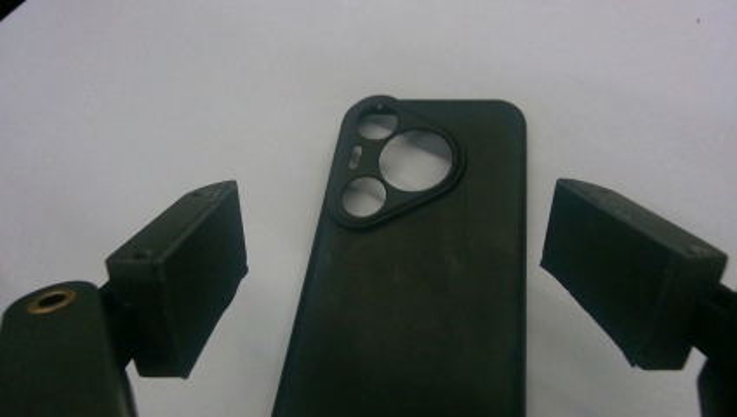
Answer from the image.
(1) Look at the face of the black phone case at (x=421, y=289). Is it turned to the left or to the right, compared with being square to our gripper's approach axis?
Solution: to the left
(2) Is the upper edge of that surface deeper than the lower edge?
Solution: yep
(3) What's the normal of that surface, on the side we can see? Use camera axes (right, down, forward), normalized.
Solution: x=-0.19, y=-0.43, z=-0.88
